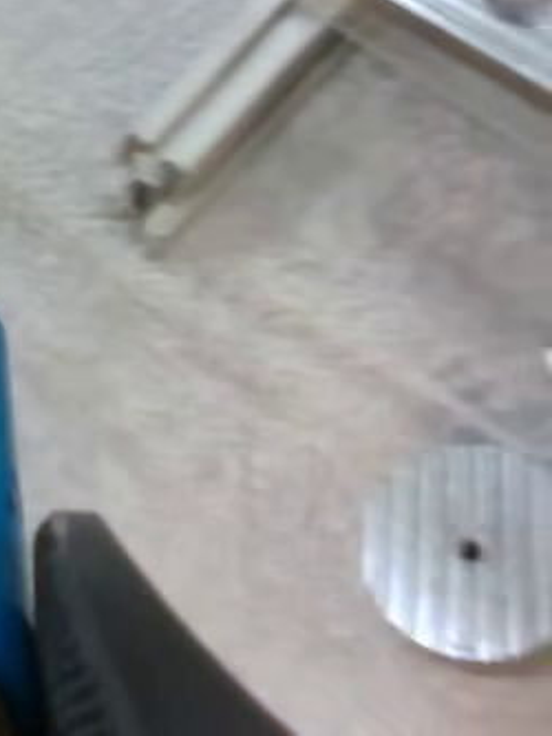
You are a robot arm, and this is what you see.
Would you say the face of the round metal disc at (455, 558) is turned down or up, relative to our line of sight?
Up.
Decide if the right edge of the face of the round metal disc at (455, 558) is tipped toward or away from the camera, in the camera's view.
Toward.
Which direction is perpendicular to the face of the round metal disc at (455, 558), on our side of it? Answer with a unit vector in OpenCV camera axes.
x=-0.29, y=-0.30, z=-0.91
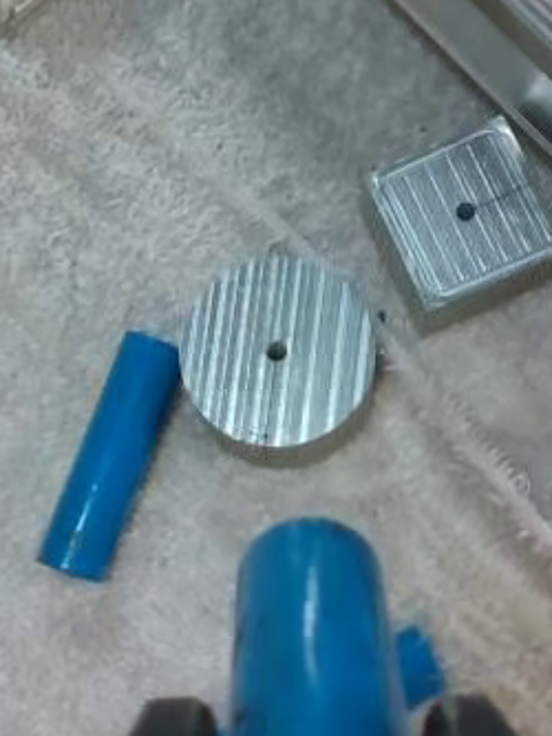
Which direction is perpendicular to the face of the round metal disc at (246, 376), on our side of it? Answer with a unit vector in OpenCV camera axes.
x=-0.05, y=-0.24, z=-0.97
